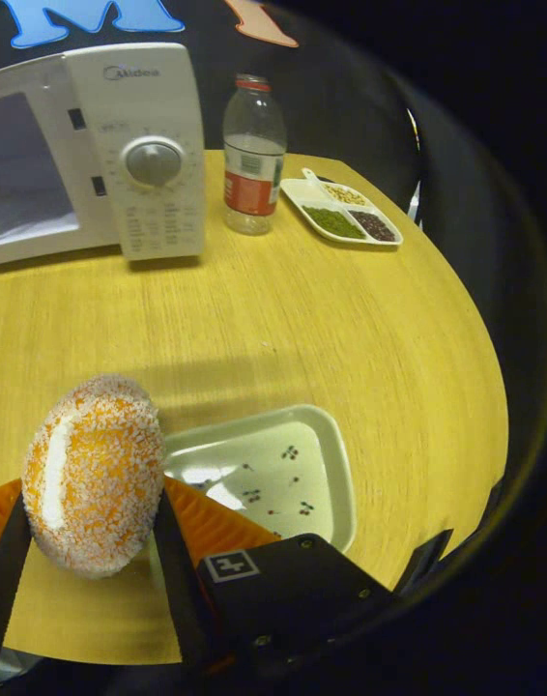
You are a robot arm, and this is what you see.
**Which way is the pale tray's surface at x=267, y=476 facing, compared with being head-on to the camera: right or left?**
Right

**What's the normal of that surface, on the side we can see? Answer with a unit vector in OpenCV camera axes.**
[0.27, -0.48, -0.83]

